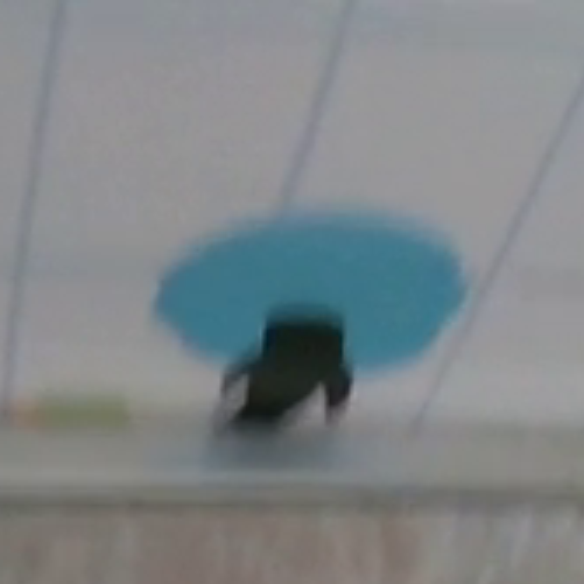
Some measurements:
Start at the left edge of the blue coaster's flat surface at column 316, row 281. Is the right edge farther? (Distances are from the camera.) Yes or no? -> Yes.
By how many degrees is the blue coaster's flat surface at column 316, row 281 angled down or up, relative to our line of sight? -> 43 deg down.
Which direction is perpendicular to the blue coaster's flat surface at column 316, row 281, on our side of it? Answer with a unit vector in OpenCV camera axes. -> x=0.18, y=0.67, z=-0.72
